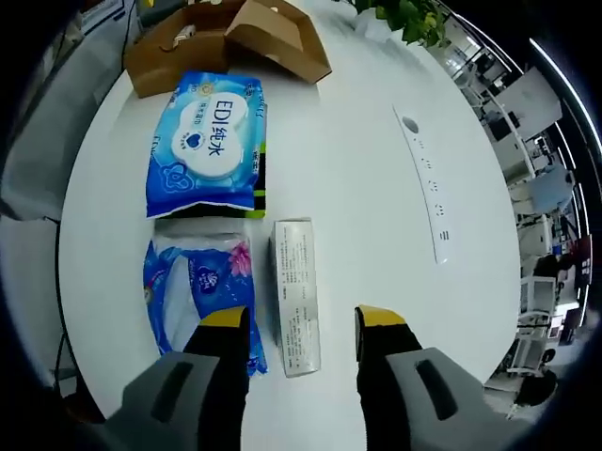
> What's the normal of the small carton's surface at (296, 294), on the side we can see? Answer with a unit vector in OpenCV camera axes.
(0.24, -0.23, -0.94)
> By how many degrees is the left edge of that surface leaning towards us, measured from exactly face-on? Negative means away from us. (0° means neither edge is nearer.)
13
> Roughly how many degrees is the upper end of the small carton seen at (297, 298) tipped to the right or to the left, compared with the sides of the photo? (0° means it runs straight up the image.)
Left by 5 degrees
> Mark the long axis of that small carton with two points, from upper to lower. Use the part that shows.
(290, 219) and (304, 376)
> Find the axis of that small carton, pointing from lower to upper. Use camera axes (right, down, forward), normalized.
(-0.08, -0.97, 0.22)
